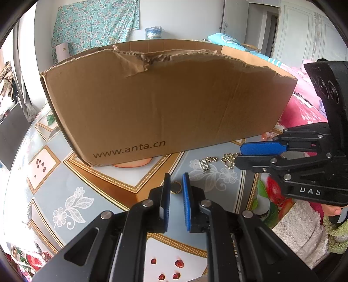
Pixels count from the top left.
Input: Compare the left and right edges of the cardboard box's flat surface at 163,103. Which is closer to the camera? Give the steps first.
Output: Normal (right, down, forward): x=0.30, y=0.72, z=-0.63
Result: left
